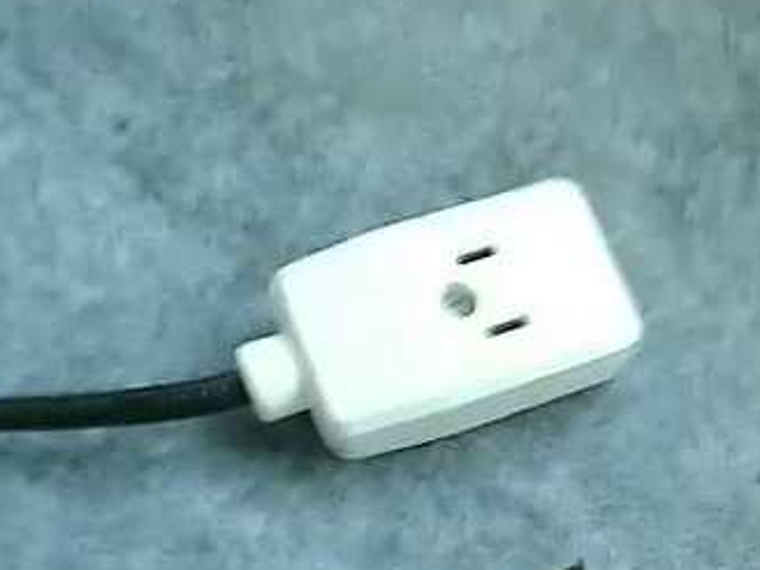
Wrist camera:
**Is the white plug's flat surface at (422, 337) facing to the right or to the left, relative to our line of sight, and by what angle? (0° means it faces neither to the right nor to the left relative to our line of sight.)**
0 deg

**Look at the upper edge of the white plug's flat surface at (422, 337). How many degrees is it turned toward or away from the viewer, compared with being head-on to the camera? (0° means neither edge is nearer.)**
22 deg away from the viewer

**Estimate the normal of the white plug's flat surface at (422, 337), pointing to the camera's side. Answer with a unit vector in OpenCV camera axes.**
(-0.03, -0.41, -0.91)

